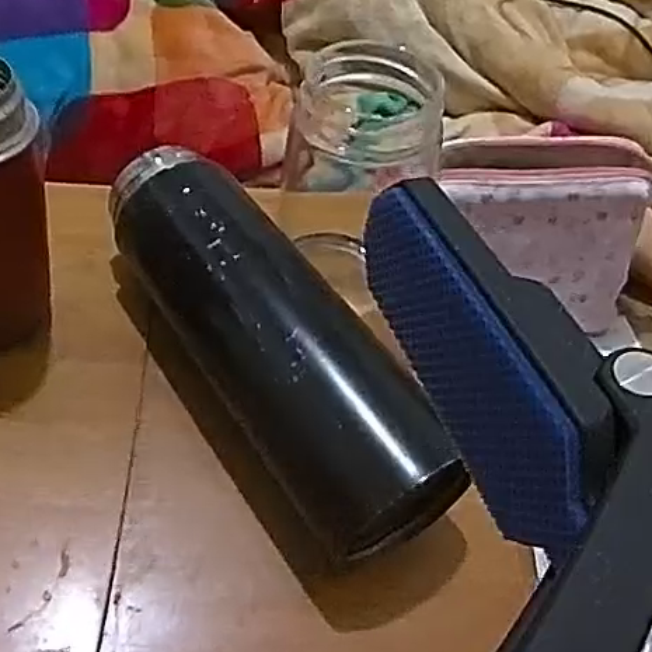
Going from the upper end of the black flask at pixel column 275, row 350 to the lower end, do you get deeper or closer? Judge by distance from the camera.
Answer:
Closer
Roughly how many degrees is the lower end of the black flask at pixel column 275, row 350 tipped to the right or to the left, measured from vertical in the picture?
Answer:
To the right by 37°
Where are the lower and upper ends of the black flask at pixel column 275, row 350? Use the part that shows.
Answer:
column 415, row 535 and column 133, row 161
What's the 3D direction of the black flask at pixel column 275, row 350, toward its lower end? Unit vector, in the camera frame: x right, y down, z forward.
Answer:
x=0.56, y=0.67, z=-0.48
